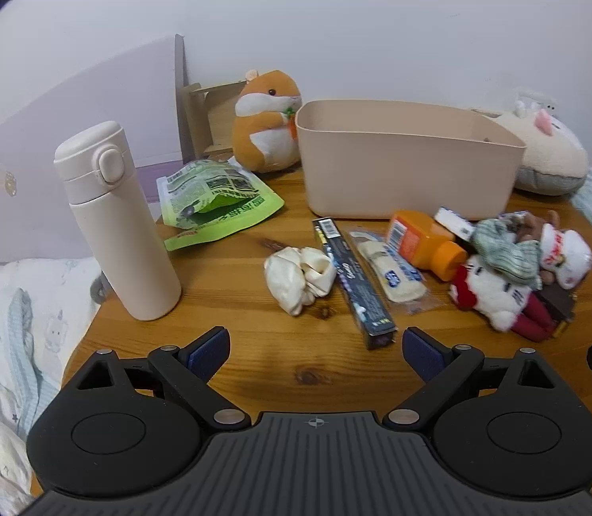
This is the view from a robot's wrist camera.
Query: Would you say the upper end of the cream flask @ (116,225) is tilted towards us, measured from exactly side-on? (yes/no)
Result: Yes.
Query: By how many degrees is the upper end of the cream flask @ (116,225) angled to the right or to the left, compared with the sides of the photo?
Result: 23° to the left.
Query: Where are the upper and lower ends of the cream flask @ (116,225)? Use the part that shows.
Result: (84,130) and (162,316)
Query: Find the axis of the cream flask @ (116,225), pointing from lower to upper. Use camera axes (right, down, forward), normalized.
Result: (-0.03, -0.74, -0.67)
